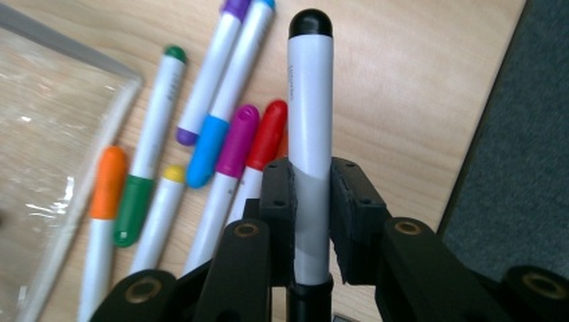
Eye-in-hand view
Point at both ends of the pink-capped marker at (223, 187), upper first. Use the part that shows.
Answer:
(249, 105) and (195, 277)
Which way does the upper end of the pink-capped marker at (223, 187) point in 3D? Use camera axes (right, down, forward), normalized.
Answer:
(0.30, -0.95, 0.00)
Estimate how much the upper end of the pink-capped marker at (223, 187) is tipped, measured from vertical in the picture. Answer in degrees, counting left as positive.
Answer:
-17
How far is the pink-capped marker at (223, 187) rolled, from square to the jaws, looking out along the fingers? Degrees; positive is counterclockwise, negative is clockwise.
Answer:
-18
